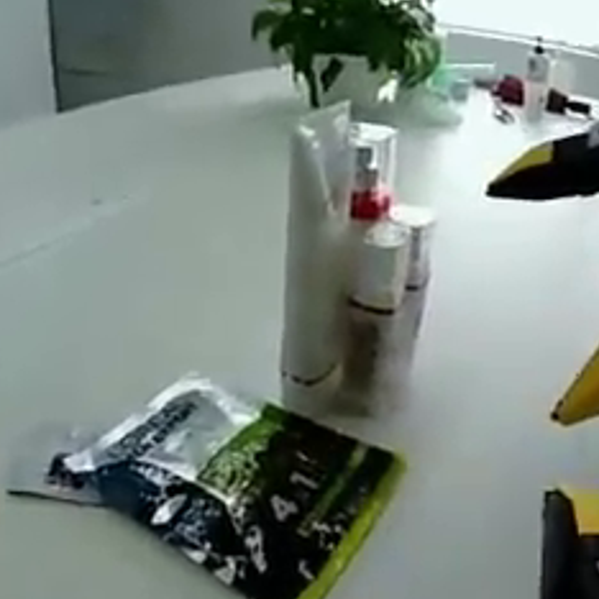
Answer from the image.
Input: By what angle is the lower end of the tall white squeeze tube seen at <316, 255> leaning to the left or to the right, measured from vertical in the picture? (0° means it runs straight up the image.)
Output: to the left by 3 deg
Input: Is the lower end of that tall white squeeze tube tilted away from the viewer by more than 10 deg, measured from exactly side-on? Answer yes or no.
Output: yes
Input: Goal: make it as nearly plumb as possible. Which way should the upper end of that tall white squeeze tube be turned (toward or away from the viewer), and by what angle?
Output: turn it toward the viewer by 1 deg
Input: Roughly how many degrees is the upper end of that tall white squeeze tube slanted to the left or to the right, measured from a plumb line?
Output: 0 deg
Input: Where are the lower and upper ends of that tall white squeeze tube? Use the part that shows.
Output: <306, 408> and <320, 102>
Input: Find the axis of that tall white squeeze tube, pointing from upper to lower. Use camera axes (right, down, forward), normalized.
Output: (-0.03, 0.86, 0.52)
